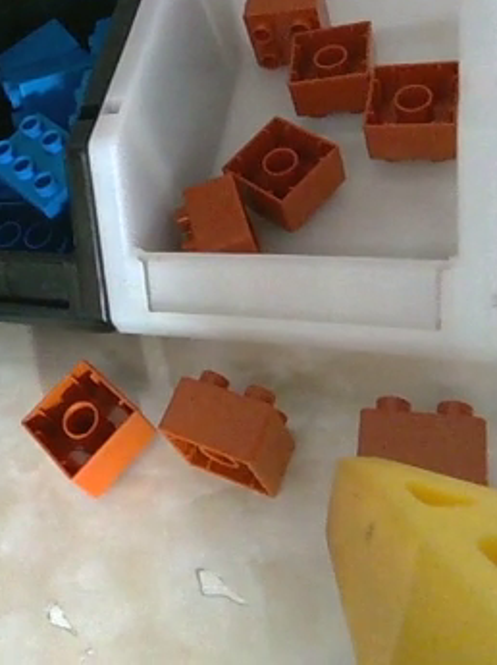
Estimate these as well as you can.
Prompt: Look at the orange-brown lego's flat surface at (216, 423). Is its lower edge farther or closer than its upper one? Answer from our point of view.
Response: closer

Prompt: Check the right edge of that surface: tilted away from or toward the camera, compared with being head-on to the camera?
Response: toward

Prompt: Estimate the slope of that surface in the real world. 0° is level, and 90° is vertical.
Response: 1 degree

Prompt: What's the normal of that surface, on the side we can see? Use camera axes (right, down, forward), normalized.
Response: (-0.23, -0.47, -0.85)

